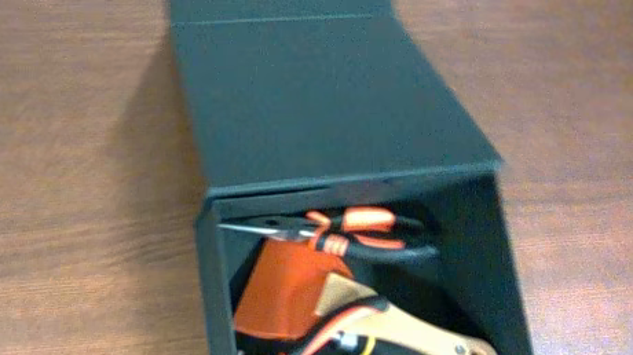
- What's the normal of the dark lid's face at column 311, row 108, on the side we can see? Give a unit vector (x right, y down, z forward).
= x=0.23, y=-0.67, z=-0.71
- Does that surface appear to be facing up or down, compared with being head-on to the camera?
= up
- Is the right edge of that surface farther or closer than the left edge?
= farther
